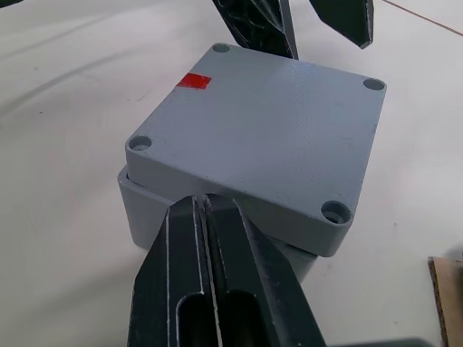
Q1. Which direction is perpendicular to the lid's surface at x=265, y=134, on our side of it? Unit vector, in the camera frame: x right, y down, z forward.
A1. [0.09, -0.68, -0.73]

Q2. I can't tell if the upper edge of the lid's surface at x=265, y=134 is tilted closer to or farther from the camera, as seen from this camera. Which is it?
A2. Farther

